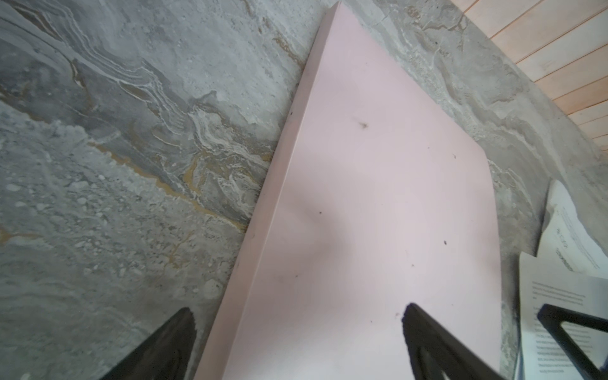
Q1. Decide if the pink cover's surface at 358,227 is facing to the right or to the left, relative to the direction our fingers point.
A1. right

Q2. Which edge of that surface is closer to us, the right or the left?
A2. left

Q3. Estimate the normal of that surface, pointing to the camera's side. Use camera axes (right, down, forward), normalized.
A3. [0.45, -0.19, -0.87]

